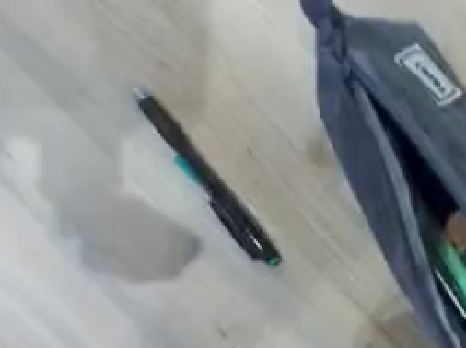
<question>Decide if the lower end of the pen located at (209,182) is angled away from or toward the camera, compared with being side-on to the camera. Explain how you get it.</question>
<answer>Ends: lower (274,267); upper (137,88)
Axis, upper to lower (right, down, forward): [0.57, 0.77, -0.30]
Result: toward</answer>
